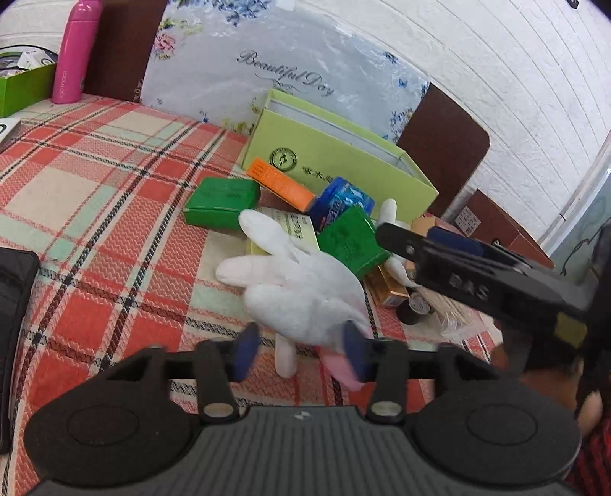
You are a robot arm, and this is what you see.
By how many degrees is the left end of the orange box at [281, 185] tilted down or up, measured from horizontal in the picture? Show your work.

Ends: left [250, 163]; right [312, 208]
Result: 36 deg up

